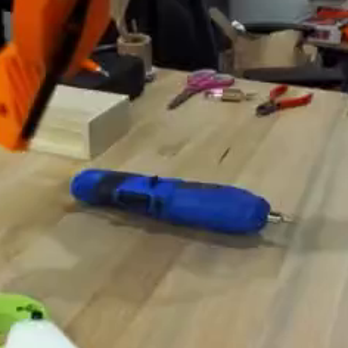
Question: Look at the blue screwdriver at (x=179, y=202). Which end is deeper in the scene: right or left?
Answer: the left end

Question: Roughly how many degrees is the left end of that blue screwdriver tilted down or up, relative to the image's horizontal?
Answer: 10° up

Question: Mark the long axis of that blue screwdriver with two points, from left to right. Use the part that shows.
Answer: (x=71, y=182) and (x=289, y=221)

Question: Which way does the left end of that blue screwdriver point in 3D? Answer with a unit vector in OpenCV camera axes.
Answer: [-0.94, -0.15, 0.31]

